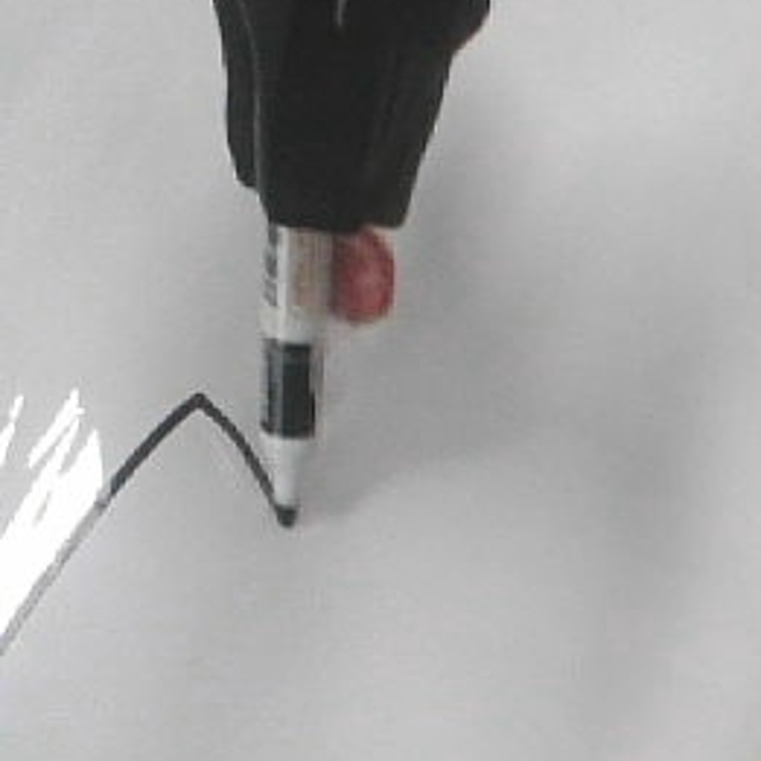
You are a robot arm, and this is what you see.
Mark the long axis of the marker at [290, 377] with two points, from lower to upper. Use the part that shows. [281, 526] and [298, 228]
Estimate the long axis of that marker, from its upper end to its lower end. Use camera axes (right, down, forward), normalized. (-0.08, 0.81, 0.59)
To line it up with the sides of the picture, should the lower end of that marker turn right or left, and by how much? turn it 3 degrees right
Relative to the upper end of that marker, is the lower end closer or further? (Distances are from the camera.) further
